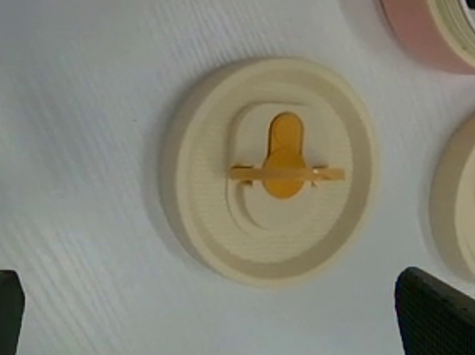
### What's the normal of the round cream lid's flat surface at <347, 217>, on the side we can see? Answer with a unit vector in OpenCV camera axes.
[0.42, 0.16, -0.89]

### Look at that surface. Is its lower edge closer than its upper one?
no

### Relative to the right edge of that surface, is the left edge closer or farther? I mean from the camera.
closer

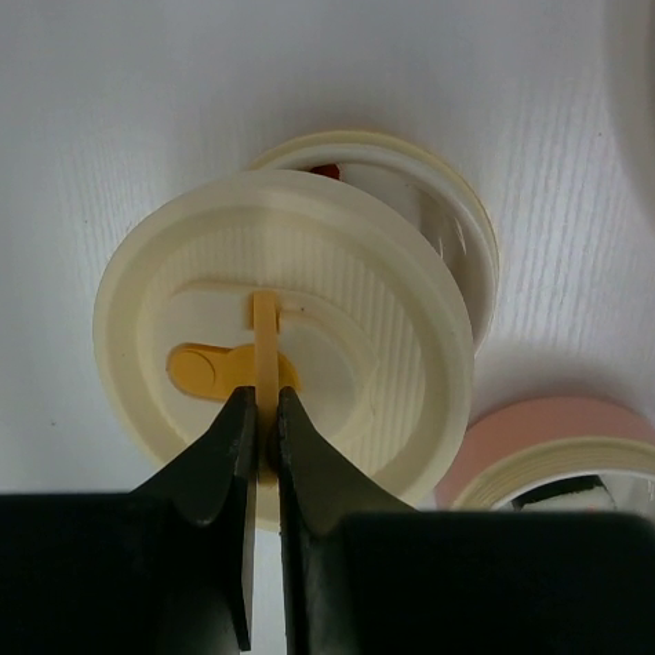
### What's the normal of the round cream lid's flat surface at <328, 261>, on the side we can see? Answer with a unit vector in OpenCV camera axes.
[-0.12, 0.45, -0.89]

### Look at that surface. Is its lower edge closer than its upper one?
no

